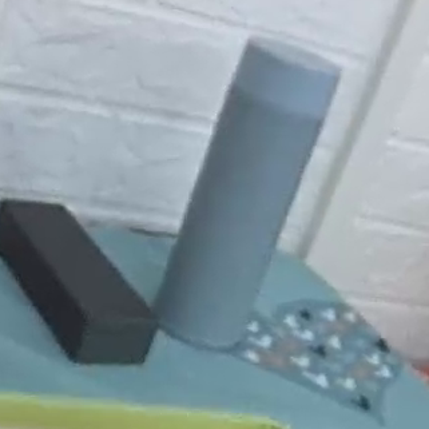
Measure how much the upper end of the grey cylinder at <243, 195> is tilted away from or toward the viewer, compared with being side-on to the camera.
toward the viewer by 17 degrees
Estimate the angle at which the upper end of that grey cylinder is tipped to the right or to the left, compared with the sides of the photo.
to the right by 18 degrees
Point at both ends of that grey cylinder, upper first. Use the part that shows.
<292, 47> and <194, 344>
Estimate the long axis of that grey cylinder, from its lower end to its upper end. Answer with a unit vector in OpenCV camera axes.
x=0.29, y=-0.90, z=-0.31
